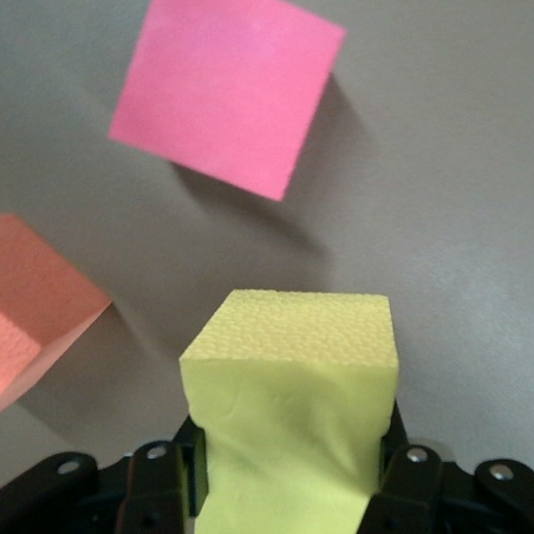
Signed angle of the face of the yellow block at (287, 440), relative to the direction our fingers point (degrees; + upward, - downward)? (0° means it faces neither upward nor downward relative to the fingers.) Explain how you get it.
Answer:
Normal (right, down, forward): x=-0.15, y=0.26, z=-0.95
Fingers: x=0.13, y=-0.11, z=0.98
Result: -8
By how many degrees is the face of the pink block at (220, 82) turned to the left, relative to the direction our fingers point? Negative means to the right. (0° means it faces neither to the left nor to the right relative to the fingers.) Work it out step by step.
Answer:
Normal (right, down, forward): x=-0.06, y=0.20, z=-0.98
Fingers: x=0.13, y=-0.11, z=0.98
Result: -4
